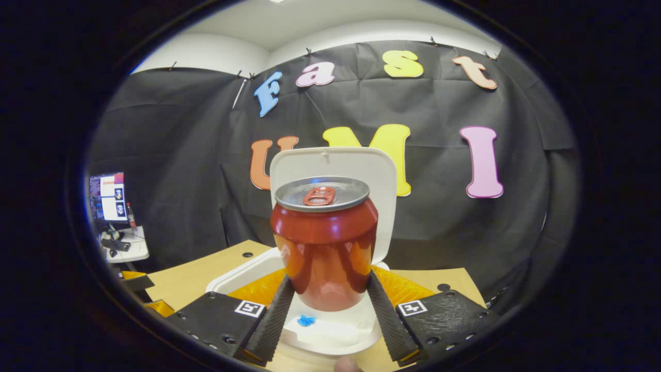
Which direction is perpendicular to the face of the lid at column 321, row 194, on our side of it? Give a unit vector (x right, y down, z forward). x=-0.04, y=-0.93, z=-0.37
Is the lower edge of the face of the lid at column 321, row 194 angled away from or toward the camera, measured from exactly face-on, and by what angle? Toward the camera by 65°.
